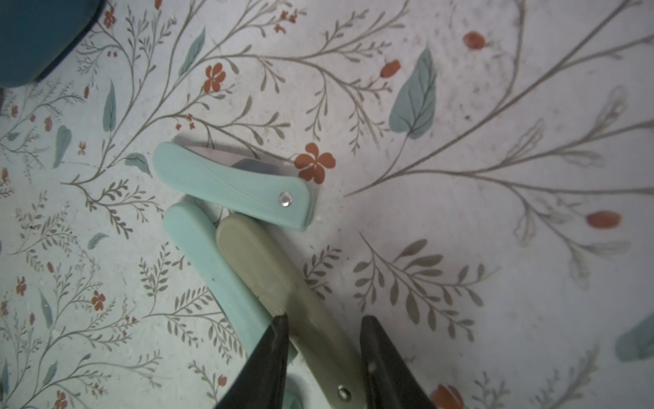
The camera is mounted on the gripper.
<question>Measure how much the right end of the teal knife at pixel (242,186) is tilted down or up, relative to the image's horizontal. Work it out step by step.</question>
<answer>Ends: right (313,210); left (152,156)
Result: Down by 19 degrees.</answer>
